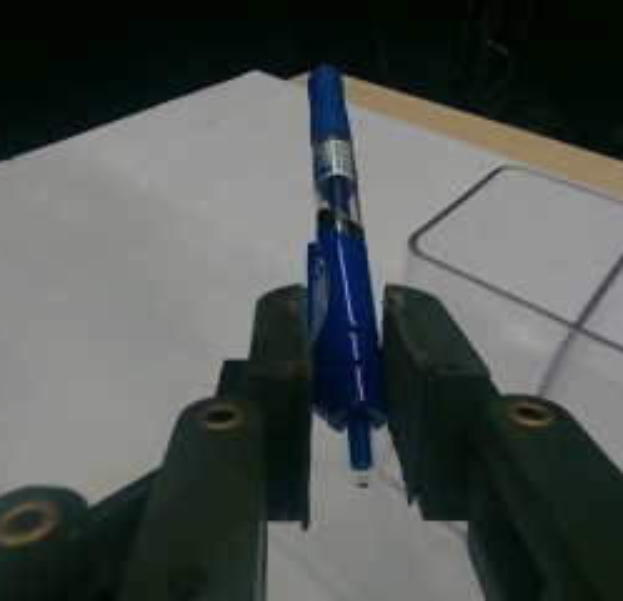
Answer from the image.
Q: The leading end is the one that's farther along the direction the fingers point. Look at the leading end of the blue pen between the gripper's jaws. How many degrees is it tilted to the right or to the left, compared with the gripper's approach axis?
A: 0 degrees
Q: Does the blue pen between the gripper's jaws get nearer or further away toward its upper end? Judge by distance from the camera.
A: further away
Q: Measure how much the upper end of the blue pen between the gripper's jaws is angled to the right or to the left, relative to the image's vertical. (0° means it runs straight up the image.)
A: 4 degrees left
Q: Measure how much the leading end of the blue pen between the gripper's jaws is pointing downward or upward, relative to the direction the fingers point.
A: 36 degrees up
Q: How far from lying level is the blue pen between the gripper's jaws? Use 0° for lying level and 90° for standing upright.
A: 12 degrees
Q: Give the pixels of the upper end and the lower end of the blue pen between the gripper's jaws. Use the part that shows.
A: (327, 65) and (355, 485)
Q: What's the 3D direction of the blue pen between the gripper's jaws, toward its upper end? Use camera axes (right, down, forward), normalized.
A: x=-0.02, y=-0.81, z=0.59
